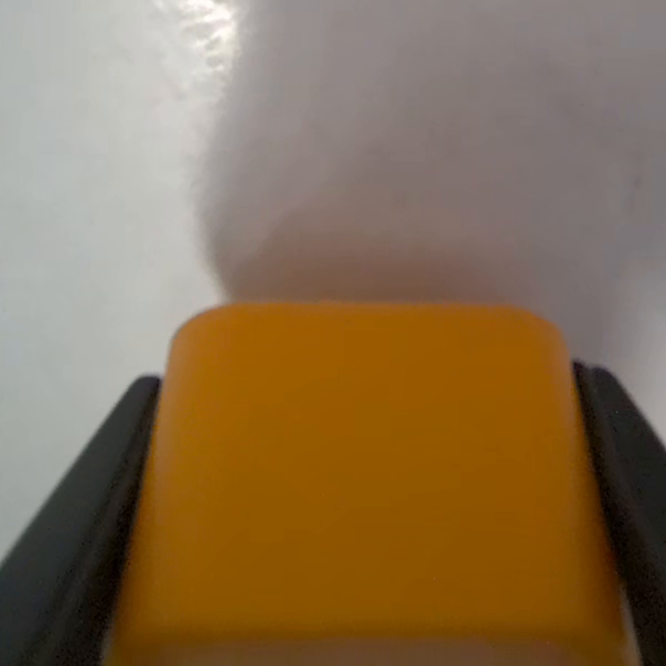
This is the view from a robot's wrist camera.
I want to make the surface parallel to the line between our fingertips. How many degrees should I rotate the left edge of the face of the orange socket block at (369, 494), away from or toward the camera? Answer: Turn it away from the camera by 3 degrees
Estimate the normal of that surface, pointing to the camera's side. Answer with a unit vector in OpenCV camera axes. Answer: x=-0.01, y=-0.24, z=-0.97
